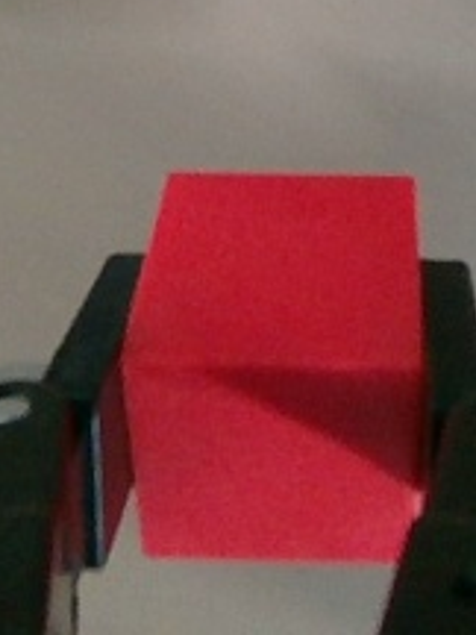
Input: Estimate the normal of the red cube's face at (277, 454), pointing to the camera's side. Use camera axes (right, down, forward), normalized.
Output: x=-0.14, y=0.64, z=-0.76
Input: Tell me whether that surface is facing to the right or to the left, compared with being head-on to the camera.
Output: Left.
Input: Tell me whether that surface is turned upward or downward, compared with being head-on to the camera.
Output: Down.
